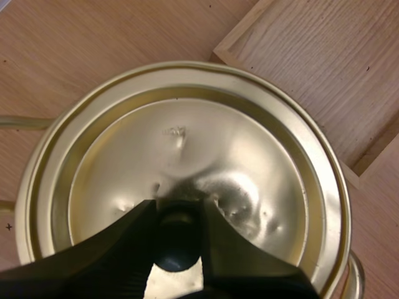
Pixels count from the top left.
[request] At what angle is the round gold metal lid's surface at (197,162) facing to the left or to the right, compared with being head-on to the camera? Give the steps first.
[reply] Normal (right, down, forward): [-0.02, 0.10, -0.99]
Result: 2° left
